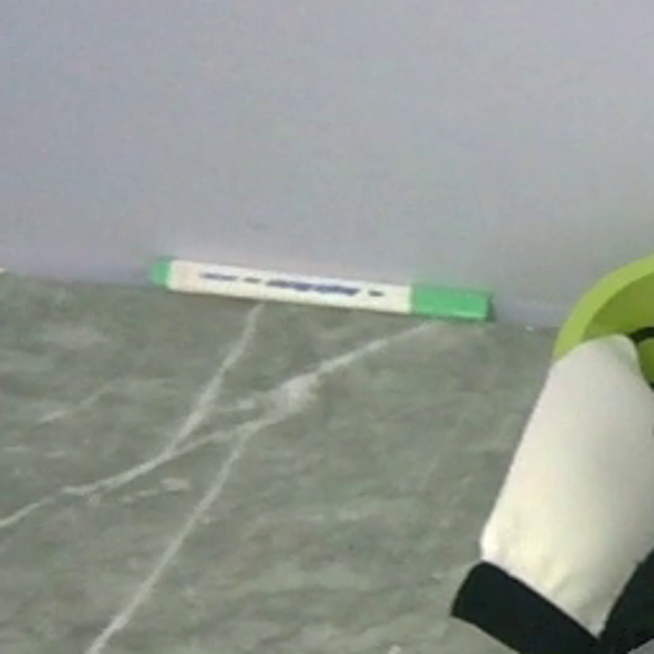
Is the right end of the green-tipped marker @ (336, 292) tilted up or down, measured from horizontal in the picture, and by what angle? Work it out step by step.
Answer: Ends: right (494, 308); left (151, 274)
Result: 6° down
